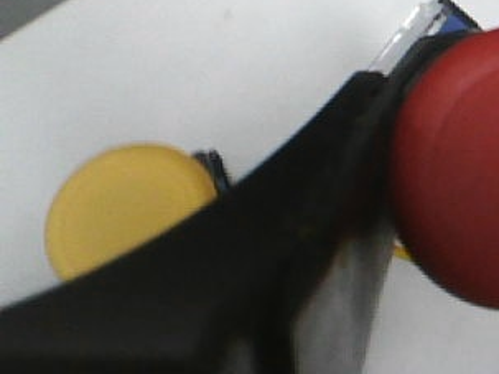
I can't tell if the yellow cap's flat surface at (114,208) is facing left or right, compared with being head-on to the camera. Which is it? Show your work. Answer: Normal (right, down, forward): x=-0.08, y=-0.05, z=-1.00
Result: Left.
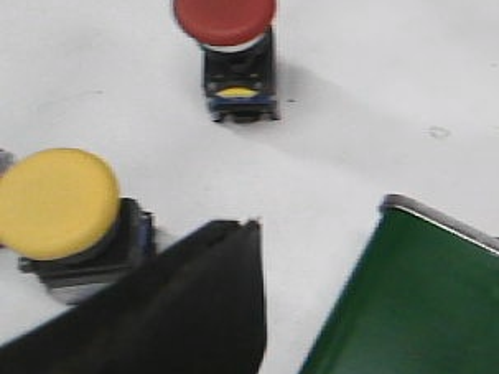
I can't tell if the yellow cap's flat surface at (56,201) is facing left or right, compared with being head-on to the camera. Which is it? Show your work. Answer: Normal (right, down, forward): x=-0.13, y=-0.35, z=-0.93
Result: Left.
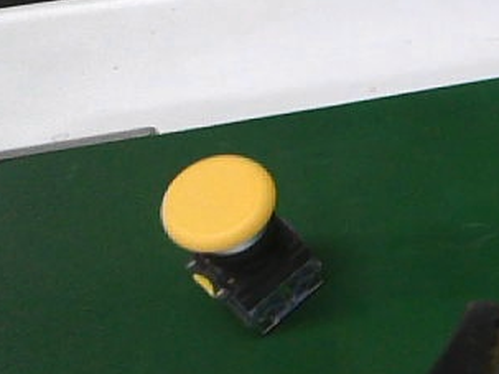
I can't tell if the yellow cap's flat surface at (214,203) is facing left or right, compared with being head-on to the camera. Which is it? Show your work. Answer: Normal (right, down, forward): x=-0.26, y=-0.50, z=-0.83
Result: Left.
